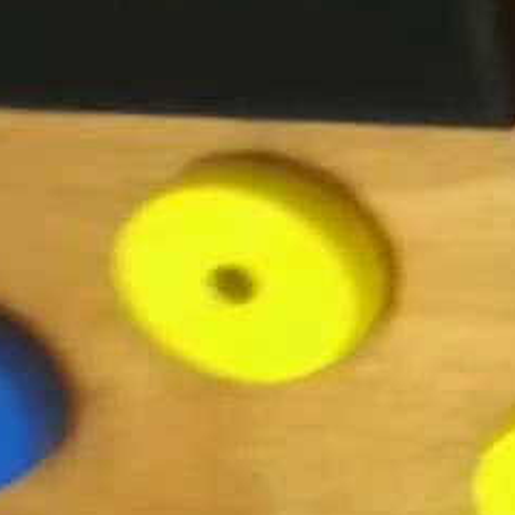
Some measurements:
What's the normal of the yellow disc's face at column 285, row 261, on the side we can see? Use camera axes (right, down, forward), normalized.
[-0.48, 0.50, -0.72]
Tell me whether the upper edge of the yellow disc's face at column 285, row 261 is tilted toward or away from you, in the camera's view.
toward me
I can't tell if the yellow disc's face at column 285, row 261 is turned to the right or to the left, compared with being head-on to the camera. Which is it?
to the left
